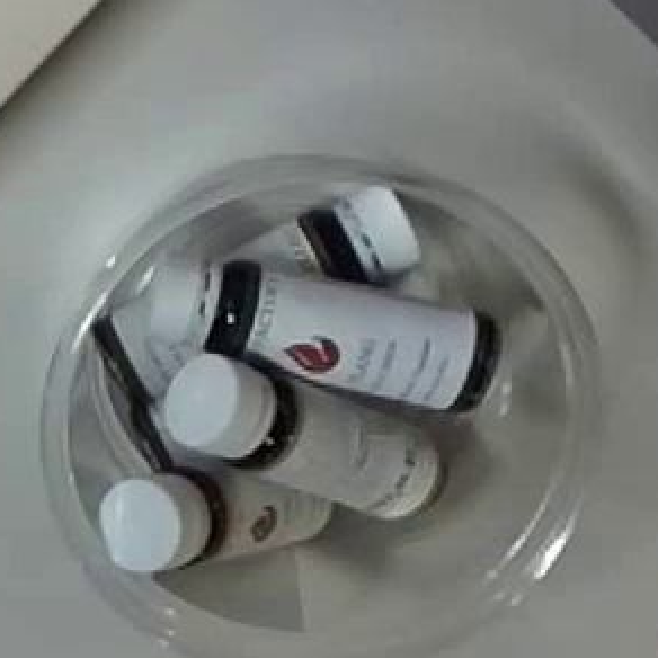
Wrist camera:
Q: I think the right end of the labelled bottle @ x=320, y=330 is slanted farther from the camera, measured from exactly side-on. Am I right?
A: yes
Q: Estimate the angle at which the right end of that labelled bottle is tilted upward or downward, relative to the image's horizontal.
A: down by 13 degrees
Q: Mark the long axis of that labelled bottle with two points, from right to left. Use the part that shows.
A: x=495, y=372 and x=152, y=290
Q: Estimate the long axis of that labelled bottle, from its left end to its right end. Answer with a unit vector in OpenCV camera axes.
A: x=0.95, y=0.24, z=0.21
